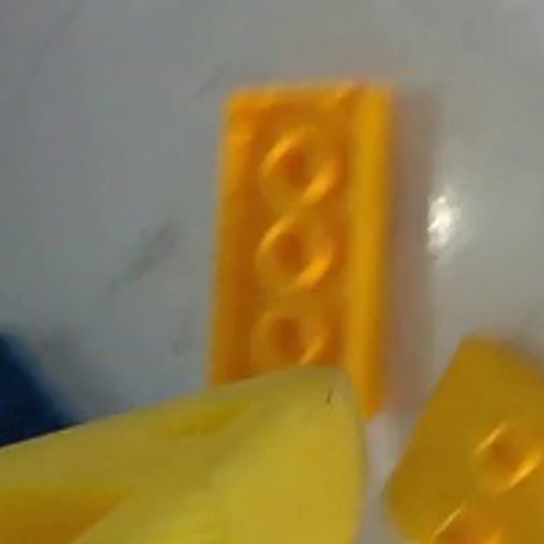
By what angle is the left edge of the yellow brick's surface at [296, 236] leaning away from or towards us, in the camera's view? 35 degrees away.
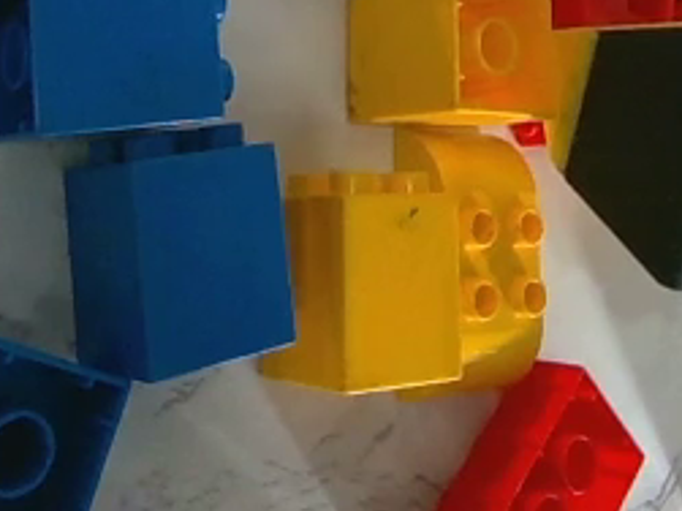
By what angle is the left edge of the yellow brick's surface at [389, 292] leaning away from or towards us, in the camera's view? 37 degrees towards.
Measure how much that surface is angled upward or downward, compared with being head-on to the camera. 4 degrees down.
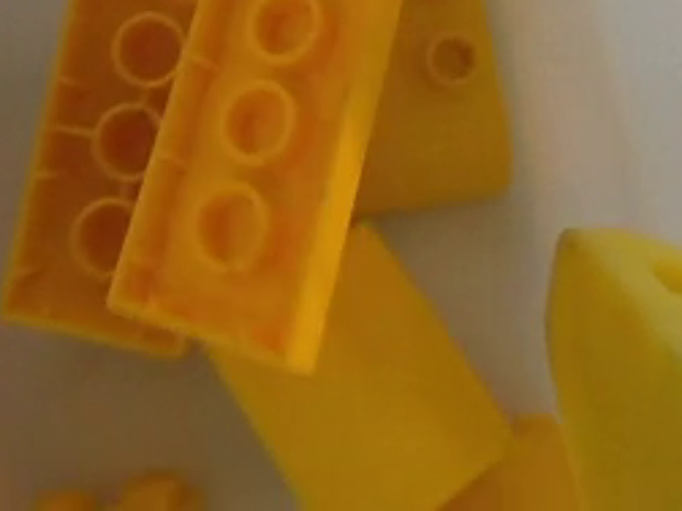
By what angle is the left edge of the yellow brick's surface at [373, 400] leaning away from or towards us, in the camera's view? 5 degrees towards.
